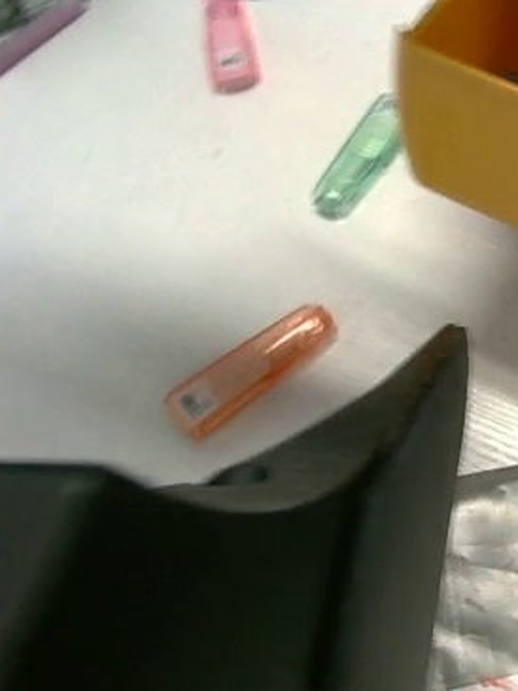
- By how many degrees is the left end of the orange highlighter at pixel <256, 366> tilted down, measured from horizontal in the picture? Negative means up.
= 34
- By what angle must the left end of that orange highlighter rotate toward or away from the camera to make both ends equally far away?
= Turn it 5° away from the camera.
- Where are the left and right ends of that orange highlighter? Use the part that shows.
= <175, 421> and <331, 316>
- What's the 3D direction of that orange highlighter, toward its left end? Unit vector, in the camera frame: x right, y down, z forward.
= x=-0.82, y=0.56, z=-0.11
